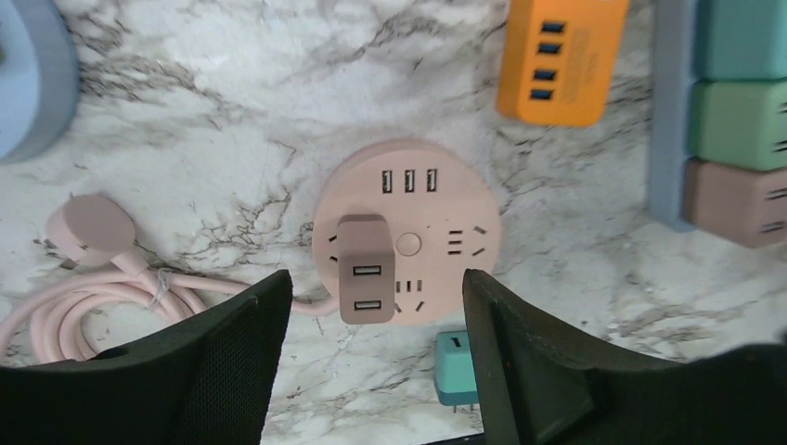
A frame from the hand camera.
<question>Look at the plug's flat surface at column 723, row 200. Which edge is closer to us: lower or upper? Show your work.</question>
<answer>Normal (right, down, forward): [-0.97, 0.23, -0.09]
Result: upper</answer>
